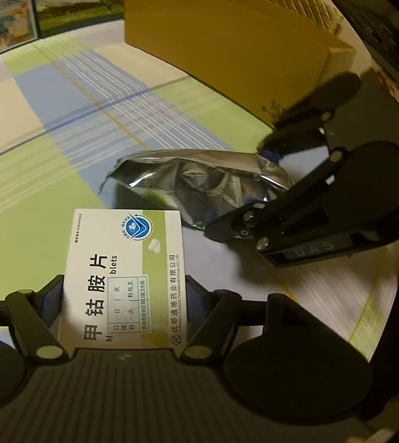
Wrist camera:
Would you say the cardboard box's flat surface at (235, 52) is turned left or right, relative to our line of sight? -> Left.
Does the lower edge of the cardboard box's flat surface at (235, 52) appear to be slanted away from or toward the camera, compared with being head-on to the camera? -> Away from the camera.
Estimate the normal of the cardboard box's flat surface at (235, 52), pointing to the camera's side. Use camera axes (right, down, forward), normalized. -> (-0.70, 0.53, -0.48)
